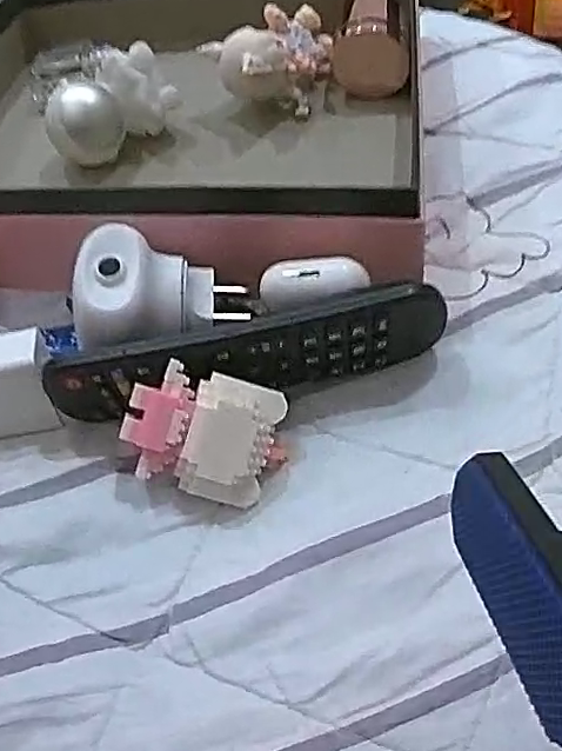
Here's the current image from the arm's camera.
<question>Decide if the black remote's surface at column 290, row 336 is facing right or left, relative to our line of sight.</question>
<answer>right</answer>
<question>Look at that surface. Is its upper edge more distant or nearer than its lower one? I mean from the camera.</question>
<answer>nearer</answer>
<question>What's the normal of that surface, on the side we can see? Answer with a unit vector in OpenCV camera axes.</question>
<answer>(0.19, 0.79, -0.58)</answer>
